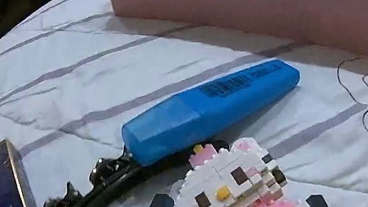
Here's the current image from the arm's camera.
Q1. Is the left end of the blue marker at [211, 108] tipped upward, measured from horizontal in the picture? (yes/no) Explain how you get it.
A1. Ends: left [127, 151]; right [296, 66]
Result: No.

